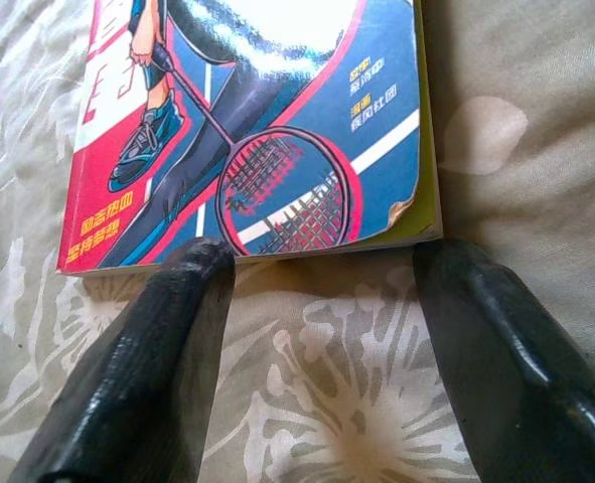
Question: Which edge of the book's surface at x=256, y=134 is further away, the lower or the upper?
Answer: upper

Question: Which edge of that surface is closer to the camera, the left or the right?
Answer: right

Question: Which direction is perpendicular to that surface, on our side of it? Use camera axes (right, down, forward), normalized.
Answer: (-0.60, -0.15, -0.78)

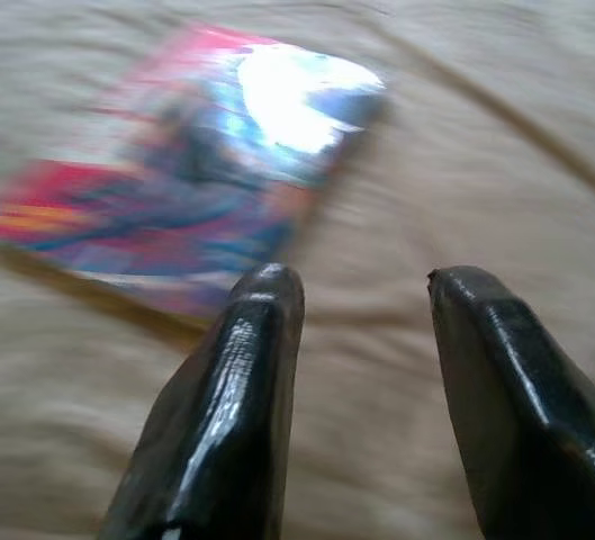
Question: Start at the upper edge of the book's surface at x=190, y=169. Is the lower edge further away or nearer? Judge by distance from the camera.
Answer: nearer

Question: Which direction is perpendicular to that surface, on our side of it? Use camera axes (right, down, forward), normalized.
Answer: (-0.20, -0.49, -0.85)

